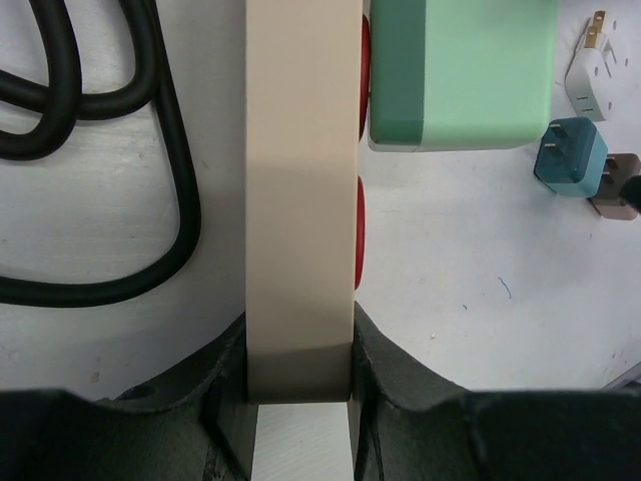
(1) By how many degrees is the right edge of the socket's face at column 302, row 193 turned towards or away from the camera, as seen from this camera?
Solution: 0 degrees.
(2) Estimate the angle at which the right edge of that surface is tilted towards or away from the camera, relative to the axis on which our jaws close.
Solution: 3 degrees away.
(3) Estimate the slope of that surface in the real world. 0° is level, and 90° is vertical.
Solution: 32 degrees.
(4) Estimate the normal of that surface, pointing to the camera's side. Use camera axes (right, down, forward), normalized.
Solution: x=0.05, y=0.15, z=-0.99
